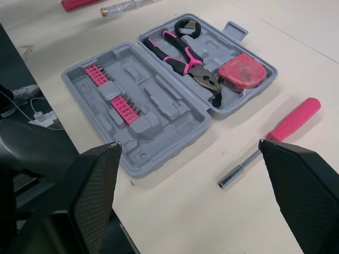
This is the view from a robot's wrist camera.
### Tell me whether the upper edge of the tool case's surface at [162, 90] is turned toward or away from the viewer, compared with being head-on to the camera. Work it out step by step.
Normal (right, down, forward): x=-0.06, y=-0.53, z=-0.85
Result: Away from the viewer

